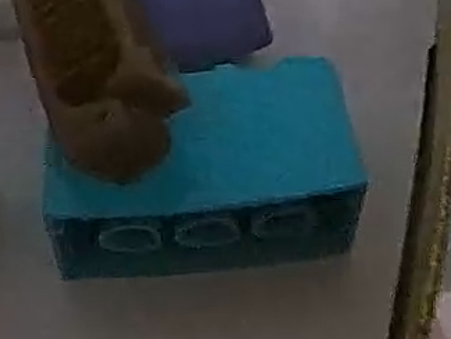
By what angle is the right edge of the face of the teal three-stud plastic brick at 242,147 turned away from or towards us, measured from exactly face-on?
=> 1 degree away from us.
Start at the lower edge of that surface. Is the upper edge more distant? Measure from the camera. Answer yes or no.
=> Yes.
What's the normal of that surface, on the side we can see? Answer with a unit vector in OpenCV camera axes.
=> (0.01, -0.55, -0.84)
